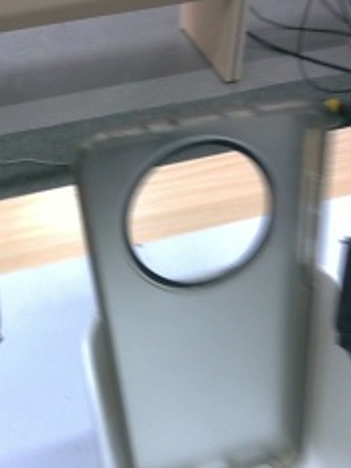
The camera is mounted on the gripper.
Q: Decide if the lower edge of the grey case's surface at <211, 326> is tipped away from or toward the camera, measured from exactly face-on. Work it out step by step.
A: Normal (right, down, forward): [0.30, 0.29, -0.91]
Result: Away
